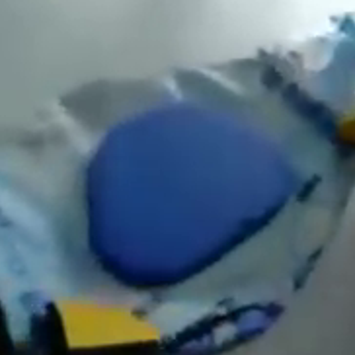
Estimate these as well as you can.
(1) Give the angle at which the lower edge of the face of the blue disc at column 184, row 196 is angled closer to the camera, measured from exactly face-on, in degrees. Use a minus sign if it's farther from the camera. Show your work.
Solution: Normal (right, down, forward): [0.35, -0.54, -0.76]
Result: 33
